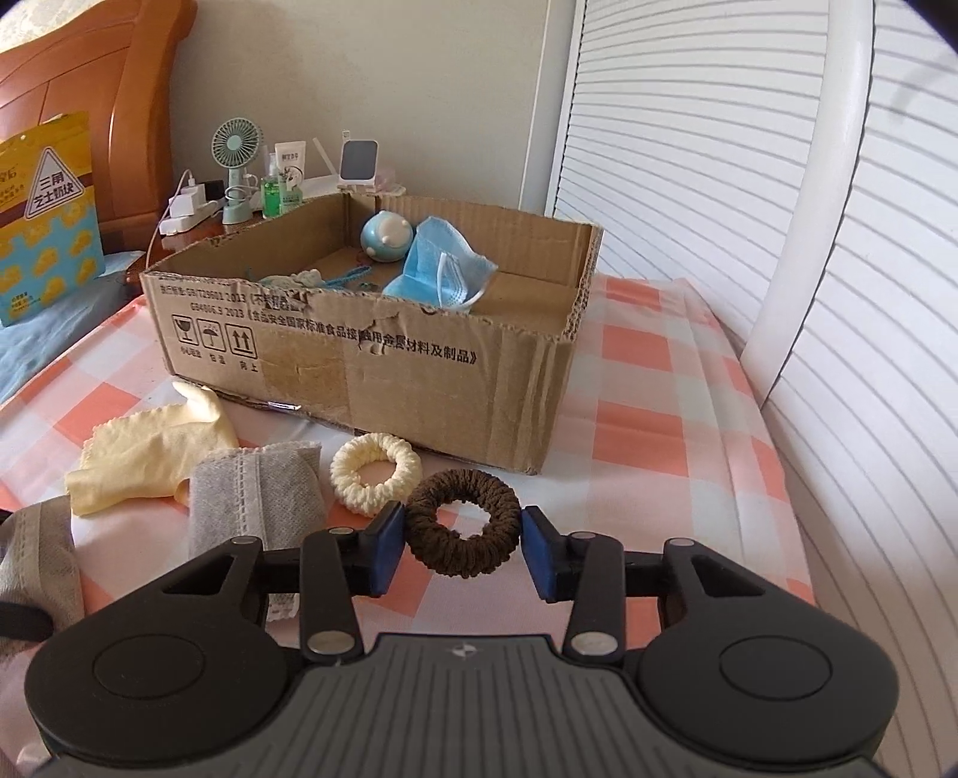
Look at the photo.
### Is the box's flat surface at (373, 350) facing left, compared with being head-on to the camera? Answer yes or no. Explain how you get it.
Normal (right, down, forward): [-0.27, 0.54, -0.80]
Result: Yes.

